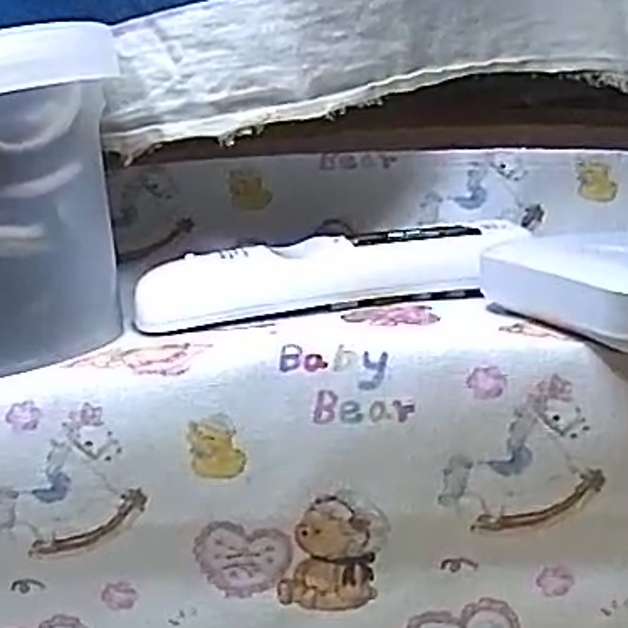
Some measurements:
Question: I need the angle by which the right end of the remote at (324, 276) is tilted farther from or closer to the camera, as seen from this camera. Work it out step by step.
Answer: Ends: right (521, 258); left (127, 306)
Axis, left to right (right, down, forward): [0.99, -0.14, 0.08]
Result: 6° farther.

